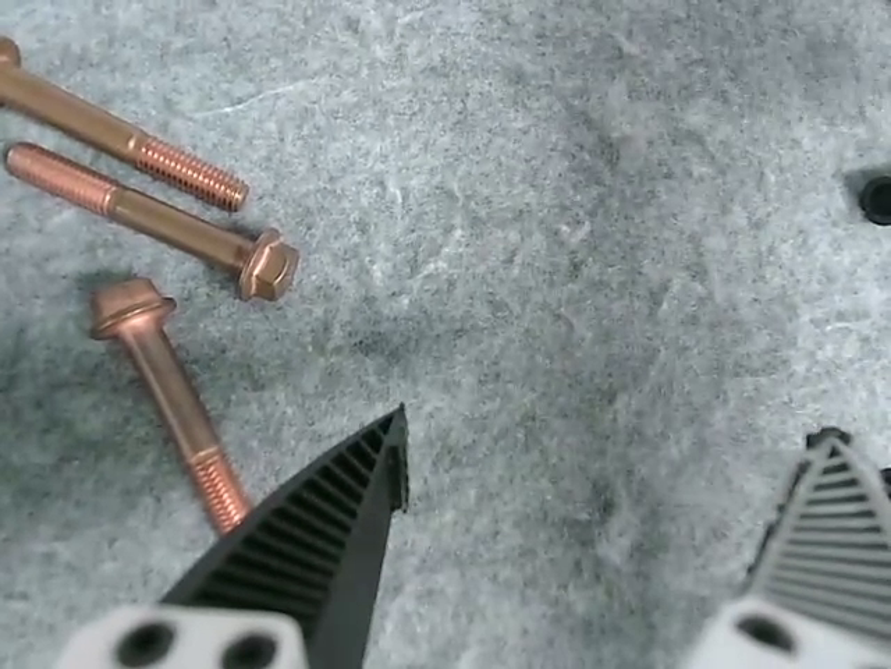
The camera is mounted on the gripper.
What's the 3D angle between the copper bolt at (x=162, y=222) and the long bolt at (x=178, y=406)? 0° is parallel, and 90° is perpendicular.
39 deg.
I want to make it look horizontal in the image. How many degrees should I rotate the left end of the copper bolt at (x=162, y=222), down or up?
Turn it 24 deg down.
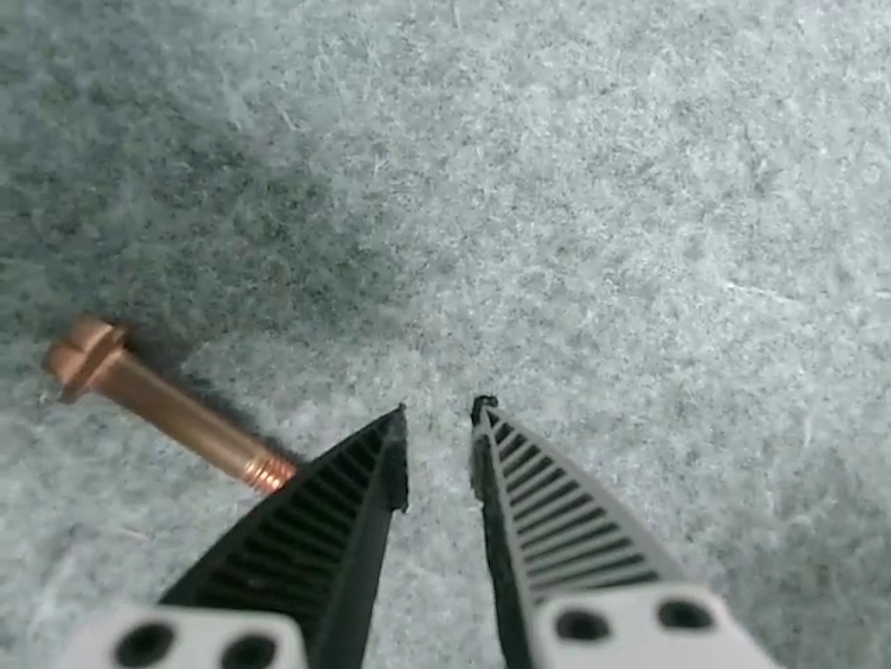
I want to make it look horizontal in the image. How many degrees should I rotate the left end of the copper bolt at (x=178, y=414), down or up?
Turn it 34 deg down.
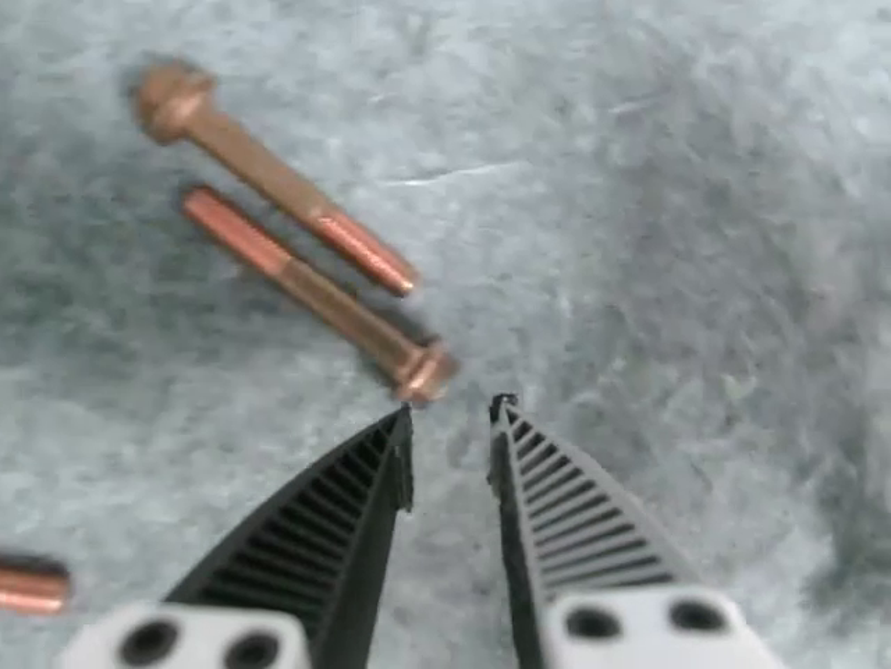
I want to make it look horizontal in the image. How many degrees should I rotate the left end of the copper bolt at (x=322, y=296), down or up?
Turn it 38 deg down.
